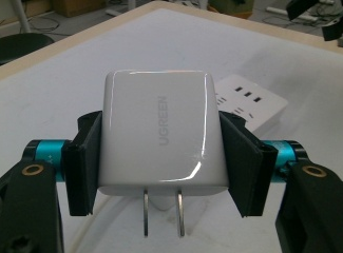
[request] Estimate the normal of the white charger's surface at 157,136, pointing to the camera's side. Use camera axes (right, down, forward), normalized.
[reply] [0.12, -0.42, -0.90]
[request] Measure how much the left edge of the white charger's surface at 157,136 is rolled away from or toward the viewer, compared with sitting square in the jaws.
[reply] 0°.
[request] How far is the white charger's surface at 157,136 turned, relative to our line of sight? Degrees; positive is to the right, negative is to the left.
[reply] 4
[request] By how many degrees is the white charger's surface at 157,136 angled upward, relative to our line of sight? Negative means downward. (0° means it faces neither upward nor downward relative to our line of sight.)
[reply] 22
